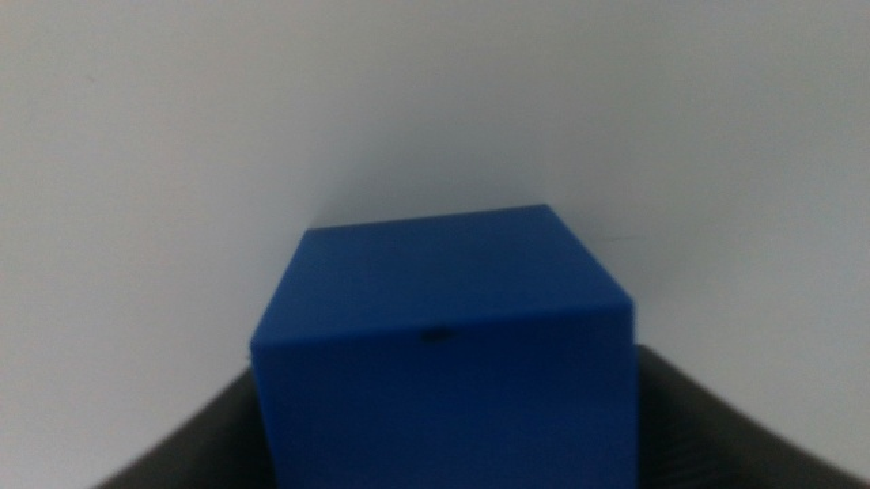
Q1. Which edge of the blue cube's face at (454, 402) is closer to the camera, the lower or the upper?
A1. Upper

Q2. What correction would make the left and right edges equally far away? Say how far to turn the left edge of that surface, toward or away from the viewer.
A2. Turn it away from the viewer by 7°

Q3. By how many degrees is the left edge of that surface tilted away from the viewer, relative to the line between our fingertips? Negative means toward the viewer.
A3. -5

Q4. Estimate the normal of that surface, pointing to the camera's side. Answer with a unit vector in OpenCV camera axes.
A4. x=0.08, y=0.21, z=-0.97

